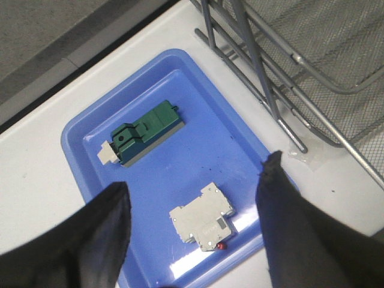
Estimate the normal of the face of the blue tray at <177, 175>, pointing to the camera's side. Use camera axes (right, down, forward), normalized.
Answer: x=-0.29, y=-0.31, z=-0.91
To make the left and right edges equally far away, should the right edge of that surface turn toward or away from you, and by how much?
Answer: turn it 20 degrees away from me
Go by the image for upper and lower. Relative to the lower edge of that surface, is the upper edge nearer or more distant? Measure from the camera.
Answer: more distant
